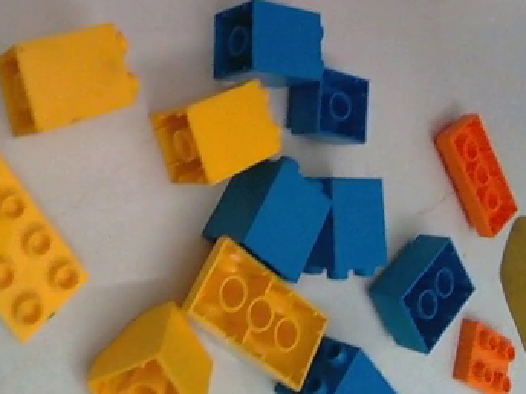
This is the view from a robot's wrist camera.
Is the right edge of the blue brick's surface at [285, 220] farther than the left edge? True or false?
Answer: true
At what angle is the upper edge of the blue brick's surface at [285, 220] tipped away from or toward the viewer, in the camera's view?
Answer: 6° toward the viewer
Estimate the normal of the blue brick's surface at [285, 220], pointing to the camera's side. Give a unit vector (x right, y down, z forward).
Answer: [0.59, 0.05, -0.81]
